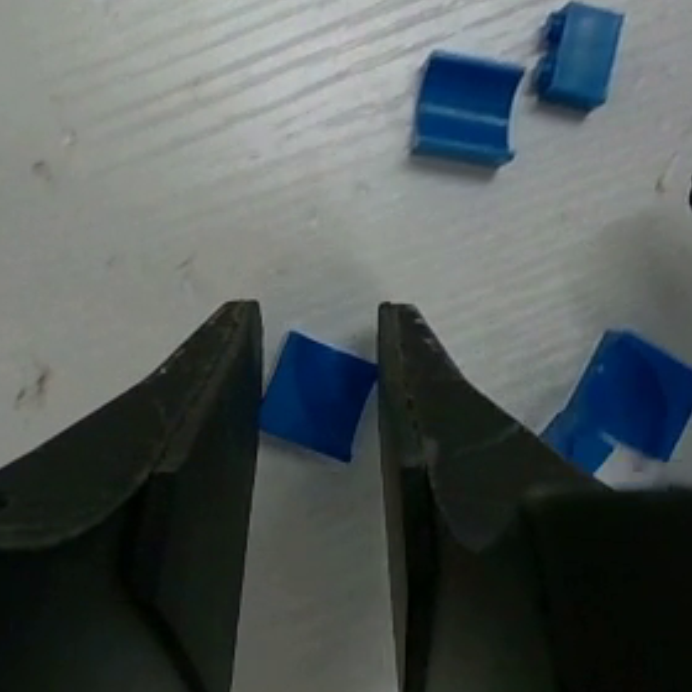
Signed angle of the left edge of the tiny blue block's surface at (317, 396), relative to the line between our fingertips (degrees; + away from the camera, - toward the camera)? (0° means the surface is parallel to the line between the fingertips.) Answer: -8
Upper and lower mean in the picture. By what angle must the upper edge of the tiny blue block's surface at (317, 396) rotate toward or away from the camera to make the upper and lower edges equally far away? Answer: Turn it away from the camera by 6 deg.
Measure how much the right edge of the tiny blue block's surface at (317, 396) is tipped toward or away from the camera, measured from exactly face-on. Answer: Away from the camera by 5 deg.
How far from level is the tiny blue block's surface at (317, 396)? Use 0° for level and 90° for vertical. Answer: 2 deg.
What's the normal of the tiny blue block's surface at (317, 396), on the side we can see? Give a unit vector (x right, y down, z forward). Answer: [0.11, 0.05, -0.99]
